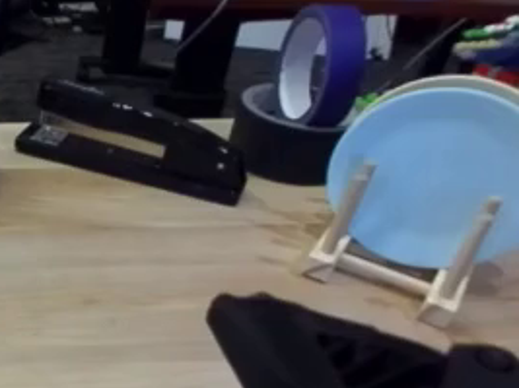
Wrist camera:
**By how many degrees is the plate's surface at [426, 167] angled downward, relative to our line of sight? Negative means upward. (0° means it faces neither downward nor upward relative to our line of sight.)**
14

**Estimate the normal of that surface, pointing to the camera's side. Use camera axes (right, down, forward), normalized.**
x=-0.28, y=0.27, z=-0.92

